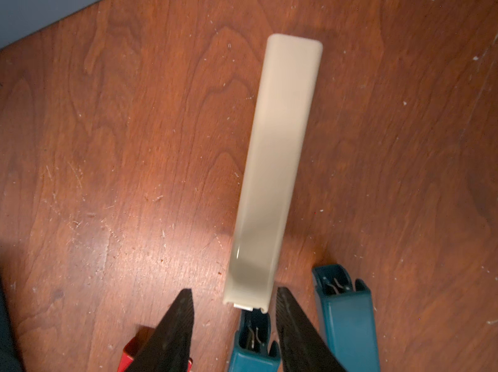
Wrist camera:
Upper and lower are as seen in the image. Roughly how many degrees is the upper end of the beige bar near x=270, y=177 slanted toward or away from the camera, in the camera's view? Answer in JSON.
{"direction": "toward", "degrees": 6}
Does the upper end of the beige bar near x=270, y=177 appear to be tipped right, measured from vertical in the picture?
Yes
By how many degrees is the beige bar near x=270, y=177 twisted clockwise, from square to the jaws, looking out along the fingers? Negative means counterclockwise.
11
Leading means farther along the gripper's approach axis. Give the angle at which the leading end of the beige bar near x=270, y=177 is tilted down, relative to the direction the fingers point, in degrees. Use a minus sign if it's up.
-71
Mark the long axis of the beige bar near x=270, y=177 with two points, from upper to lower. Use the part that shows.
x=297, y=36 and x=244, y=309
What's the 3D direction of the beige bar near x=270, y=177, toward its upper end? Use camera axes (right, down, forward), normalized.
[0.19, -0.97, -0.13]
